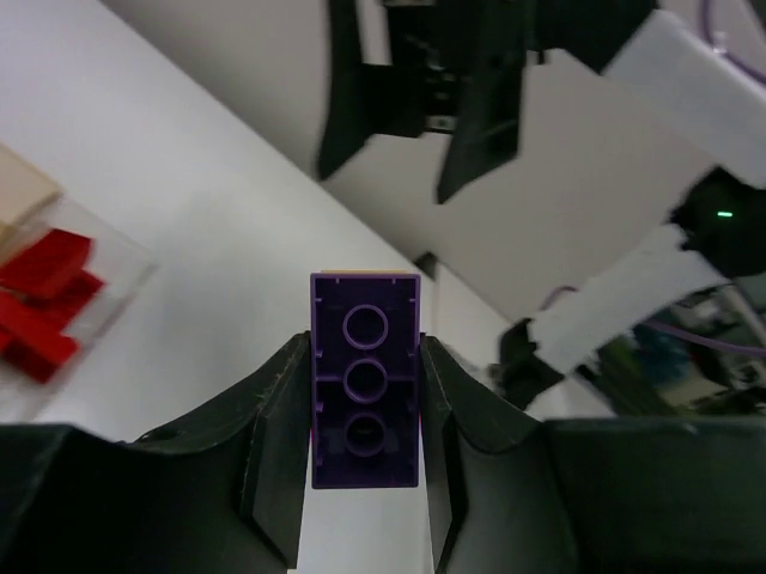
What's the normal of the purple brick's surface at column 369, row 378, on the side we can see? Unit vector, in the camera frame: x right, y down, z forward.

(0.03, 0.01, -1.00)

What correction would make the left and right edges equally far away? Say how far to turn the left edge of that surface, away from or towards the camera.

0 degrees

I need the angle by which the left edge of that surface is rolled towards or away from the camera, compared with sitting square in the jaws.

towards the camera by 2 degrees

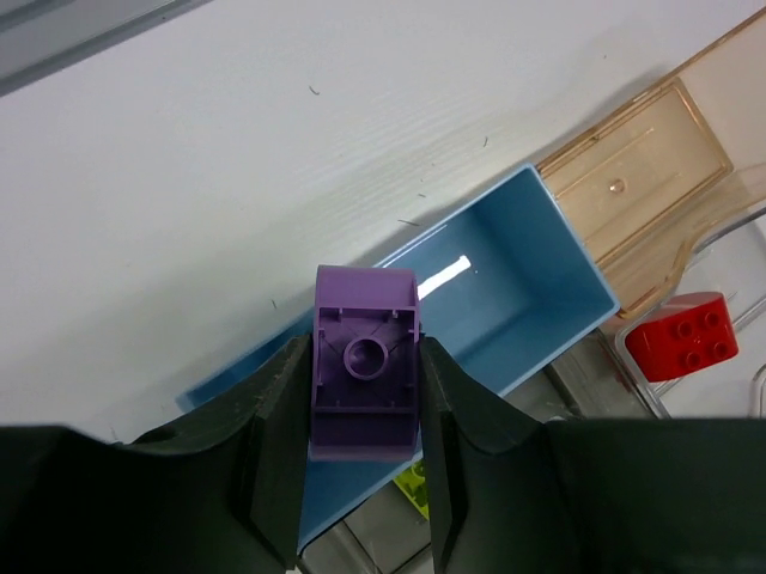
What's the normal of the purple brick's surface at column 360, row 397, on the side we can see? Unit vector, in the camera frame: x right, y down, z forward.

(0.08, -0.20, -0.98)

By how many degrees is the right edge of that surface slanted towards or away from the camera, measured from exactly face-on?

away from the camera by 2 degrees

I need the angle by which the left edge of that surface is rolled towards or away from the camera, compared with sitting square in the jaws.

towards the camera by 5 degrees

